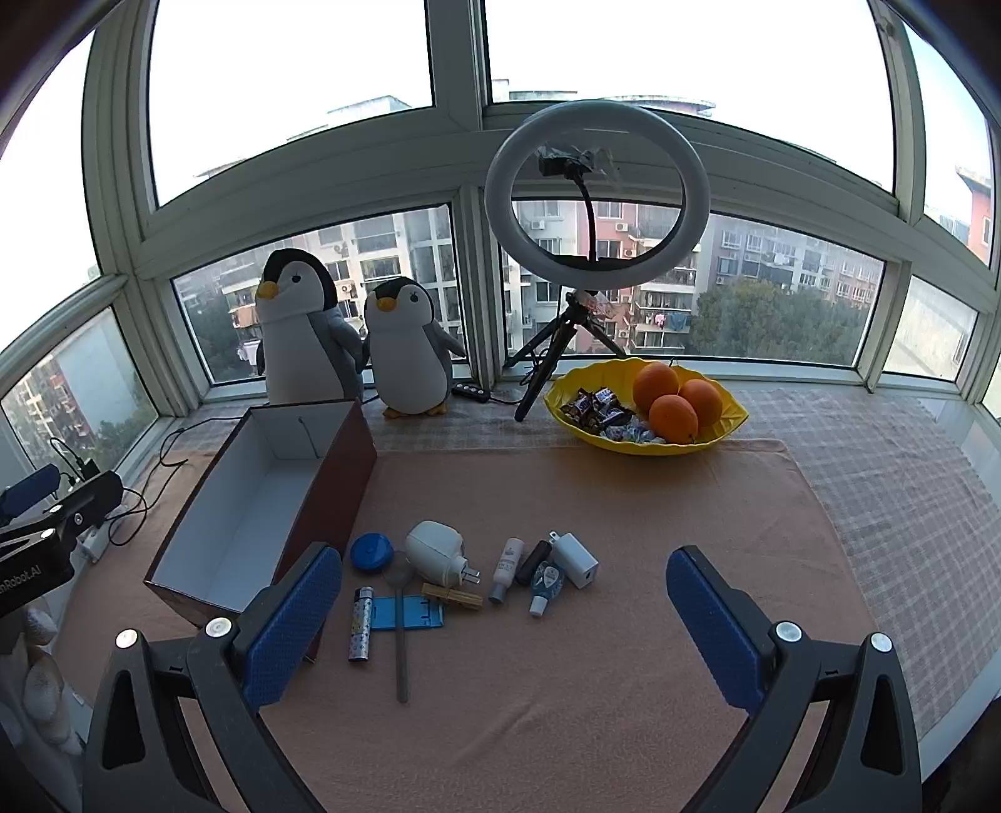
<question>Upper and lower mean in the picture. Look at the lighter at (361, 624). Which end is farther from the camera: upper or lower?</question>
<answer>The upper end.</answer>
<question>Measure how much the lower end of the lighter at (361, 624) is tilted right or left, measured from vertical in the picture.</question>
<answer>6 degrees left.</answer>
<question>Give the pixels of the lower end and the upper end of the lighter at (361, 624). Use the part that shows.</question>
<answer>(358, 662) and (365, 586)</answer>
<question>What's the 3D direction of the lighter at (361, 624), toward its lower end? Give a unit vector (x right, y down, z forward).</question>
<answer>x=0.08, y=0.59, z=-0.81</answer>
